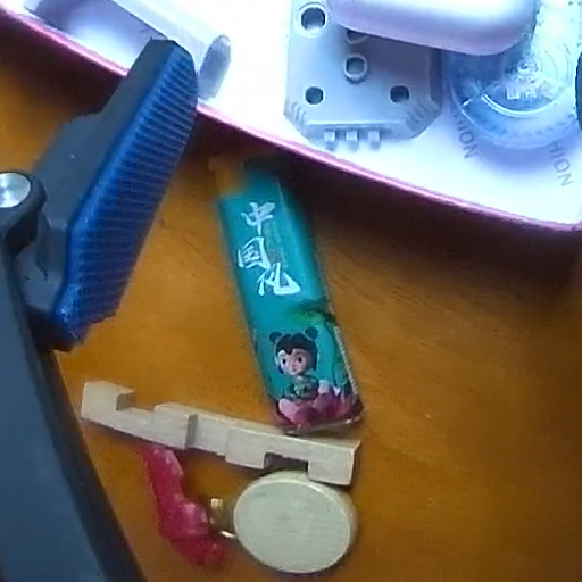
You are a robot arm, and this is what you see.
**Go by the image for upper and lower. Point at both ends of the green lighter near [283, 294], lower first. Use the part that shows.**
[328, 430] and [243, 154]

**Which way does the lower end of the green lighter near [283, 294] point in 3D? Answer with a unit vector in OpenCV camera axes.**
x=0.26, y=0.96, z=-0.05

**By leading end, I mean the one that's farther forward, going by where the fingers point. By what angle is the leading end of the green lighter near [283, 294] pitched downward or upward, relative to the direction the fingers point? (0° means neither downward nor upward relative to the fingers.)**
up by 39 degrees

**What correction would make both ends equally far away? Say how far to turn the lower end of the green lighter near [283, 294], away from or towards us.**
turn it away from us by 3 degrees

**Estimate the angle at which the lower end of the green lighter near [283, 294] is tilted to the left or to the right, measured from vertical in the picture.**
right by 17 degrees

